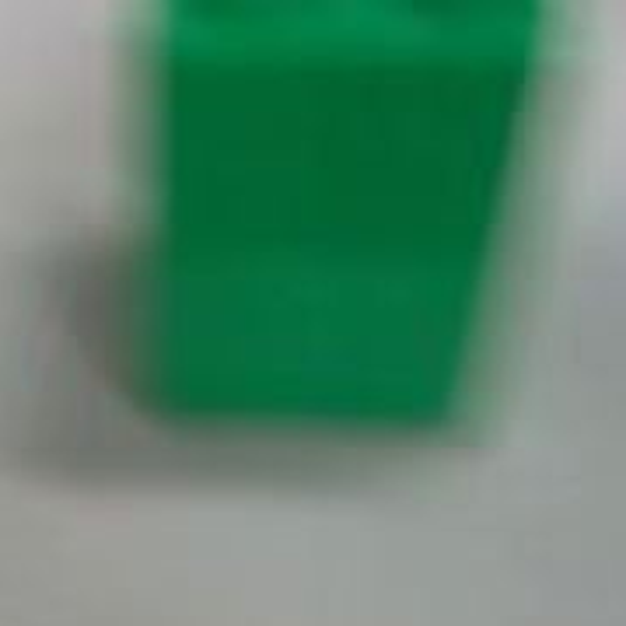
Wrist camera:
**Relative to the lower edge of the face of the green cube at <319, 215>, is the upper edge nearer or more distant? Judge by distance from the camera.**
nearer

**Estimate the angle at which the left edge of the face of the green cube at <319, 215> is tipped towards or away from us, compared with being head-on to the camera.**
3° away

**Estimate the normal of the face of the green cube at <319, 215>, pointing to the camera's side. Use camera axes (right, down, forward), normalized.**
[-0.05, 0.65, -0.76]

